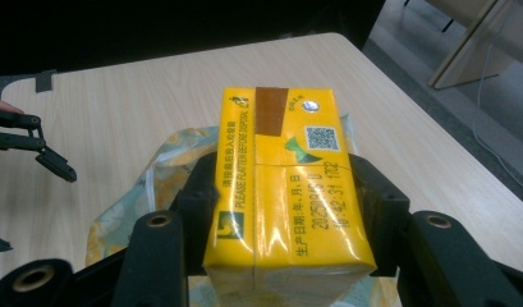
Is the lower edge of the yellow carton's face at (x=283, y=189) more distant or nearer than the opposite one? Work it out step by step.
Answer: Normal (right, down, forward): (0.01, -0.57, -0.82)
Result: nearer
